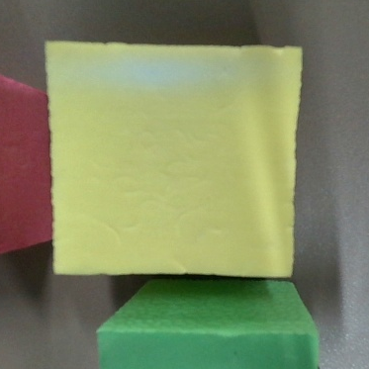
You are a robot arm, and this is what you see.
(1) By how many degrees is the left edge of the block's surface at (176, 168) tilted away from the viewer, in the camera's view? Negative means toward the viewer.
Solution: 8
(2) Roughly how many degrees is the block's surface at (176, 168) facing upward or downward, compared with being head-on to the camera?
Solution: upward by 3 deg
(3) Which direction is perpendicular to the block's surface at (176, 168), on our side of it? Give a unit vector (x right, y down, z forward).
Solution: x=-0.12, y=-0.01, z=-0.99
